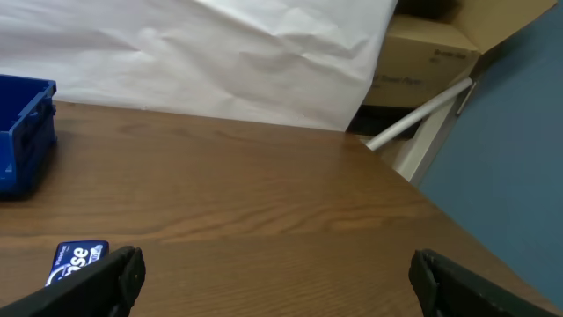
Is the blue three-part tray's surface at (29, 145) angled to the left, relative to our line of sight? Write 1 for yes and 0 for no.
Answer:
0
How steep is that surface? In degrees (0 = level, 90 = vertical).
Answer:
89 degrees
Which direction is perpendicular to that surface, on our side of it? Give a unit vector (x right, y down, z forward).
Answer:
[0.90, 0.07, 0.44]
